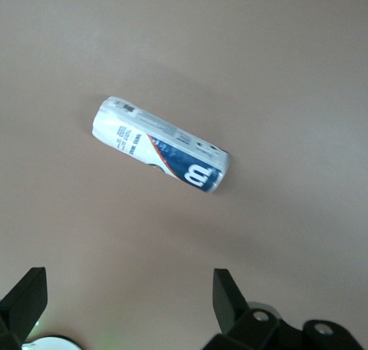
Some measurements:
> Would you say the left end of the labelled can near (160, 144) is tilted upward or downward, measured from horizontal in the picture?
up
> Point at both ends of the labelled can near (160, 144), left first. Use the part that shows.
(97, 113) and (223, 176)
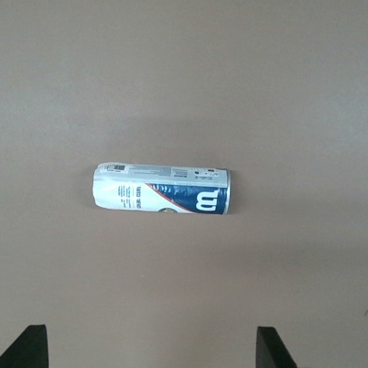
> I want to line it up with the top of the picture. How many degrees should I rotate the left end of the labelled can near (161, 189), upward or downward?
turn it 2° down
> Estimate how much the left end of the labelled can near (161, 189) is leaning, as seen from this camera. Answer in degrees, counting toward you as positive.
-6
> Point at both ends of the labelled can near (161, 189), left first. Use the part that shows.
(92, 186) and (230, 192)
